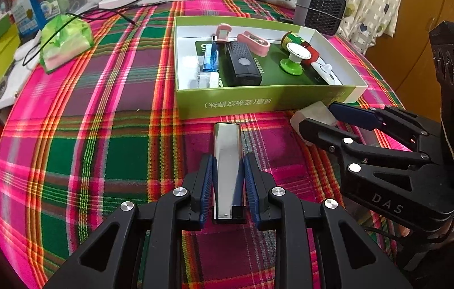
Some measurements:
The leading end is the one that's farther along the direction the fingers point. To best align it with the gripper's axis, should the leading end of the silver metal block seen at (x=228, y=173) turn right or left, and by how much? 0°
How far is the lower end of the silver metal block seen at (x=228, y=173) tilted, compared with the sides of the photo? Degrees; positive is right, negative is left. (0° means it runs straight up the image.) 1
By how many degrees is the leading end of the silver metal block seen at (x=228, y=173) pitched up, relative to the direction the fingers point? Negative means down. 36
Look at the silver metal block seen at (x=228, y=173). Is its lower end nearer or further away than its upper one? nearer
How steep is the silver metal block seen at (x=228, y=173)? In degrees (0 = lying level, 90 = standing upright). 1°
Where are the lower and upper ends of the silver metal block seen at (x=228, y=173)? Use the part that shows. (x=229, y=223) and (x=227, y=122)
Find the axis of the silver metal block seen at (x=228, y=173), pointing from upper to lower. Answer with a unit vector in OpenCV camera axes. x=0.01, y=0.88, z=-0.48
